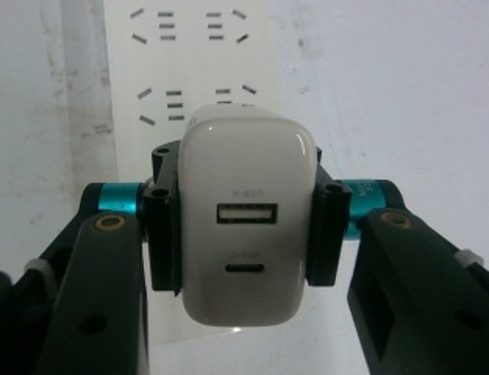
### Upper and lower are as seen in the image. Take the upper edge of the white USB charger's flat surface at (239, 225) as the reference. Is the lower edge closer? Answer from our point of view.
no

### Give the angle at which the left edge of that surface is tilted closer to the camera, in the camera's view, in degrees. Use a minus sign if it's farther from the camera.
7

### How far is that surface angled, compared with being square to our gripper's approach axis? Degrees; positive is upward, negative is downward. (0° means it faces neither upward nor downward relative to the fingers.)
3

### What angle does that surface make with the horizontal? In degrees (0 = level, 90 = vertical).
24 degrees

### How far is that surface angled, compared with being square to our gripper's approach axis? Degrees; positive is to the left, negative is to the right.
0

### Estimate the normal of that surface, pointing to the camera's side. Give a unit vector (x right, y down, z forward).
x=0.12, y=0.26, z=-0.96

